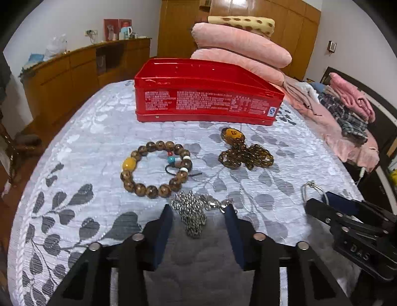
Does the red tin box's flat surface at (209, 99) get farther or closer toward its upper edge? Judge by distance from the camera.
closer

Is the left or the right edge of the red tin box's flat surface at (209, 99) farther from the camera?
the right edge

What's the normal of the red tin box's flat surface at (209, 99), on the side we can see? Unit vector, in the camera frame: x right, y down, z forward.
[0.18, 0.67, -0.72]

